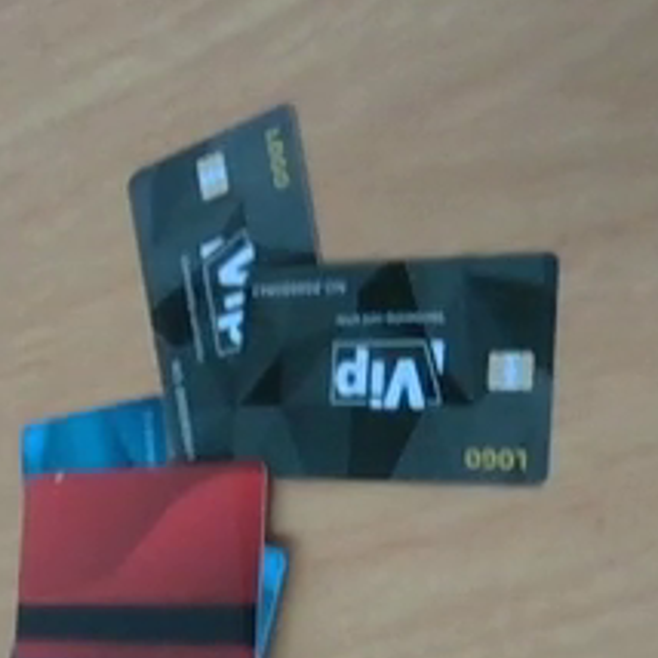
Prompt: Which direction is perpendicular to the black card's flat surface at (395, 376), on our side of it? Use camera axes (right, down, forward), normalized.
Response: [-0.50, -0.18, -0.85]

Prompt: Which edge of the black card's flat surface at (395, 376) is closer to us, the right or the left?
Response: Right.

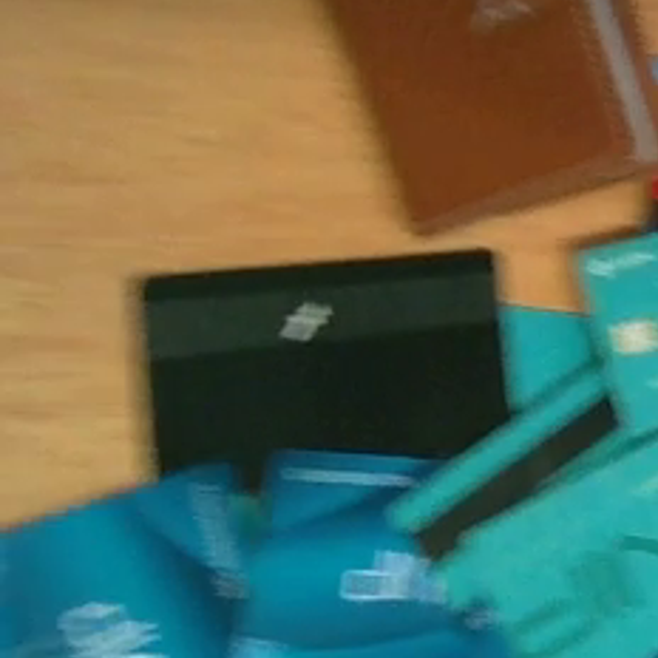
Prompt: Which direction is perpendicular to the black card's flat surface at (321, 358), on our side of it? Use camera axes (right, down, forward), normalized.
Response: [0.20, -0.06, -0.98]

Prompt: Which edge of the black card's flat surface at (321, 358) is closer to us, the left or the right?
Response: Left.

